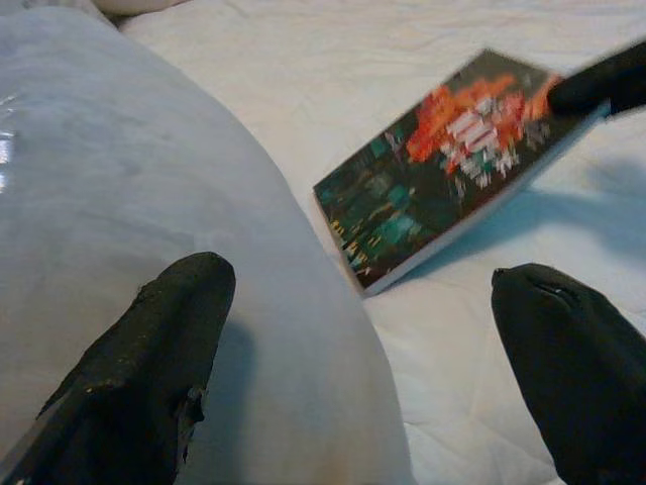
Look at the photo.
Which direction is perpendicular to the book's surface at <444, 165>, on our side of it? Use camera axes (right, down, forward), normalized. x=-0.62, y=-0.42, z=-0.67
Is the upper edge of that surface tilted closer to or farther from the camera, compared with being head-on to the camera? Farther.
